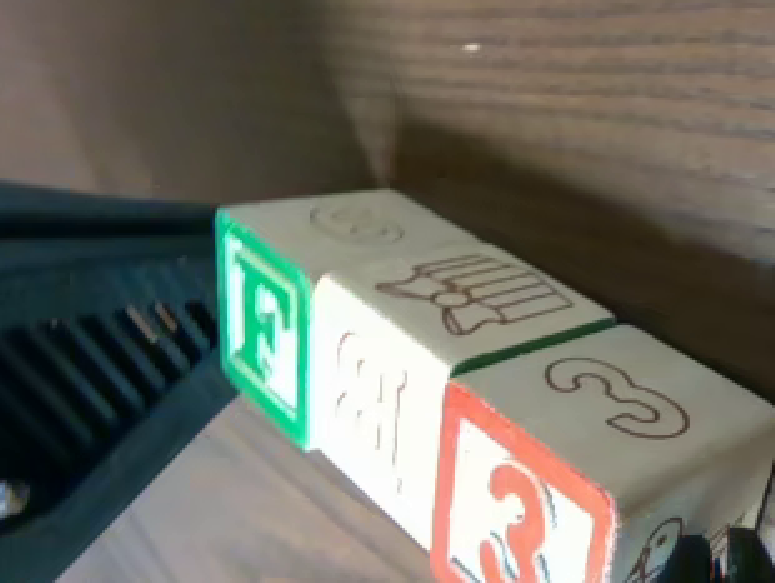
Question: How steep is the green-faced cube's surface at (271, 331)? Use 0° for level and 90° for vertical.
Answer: 2°

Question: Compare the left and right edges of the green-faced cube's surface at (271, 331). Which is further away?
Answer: left

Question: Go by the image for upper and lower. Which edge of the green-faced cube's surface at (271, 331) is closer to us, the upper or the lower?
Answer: upper

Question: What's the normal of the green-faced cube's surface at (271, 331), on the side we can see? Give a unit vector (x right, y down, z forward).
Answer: (-0.85, 0.16, -0.51)

